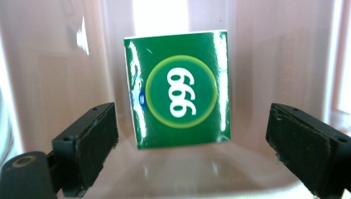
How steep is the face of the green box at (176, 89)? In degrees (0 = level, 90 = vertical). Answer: 2°.
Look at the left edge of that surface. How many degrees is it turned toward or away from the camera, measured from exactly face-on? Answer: Toward by 3°.
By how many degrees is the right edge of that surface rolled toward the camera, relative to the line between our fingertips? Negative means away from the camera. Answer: -2
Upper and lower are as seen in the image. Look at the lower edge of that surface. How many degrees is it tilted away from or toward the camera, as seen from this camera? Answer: Away by 6°.
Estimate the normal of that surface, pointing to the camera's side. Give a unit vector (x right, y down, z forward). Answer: (0.04, 0.15, -0.99)
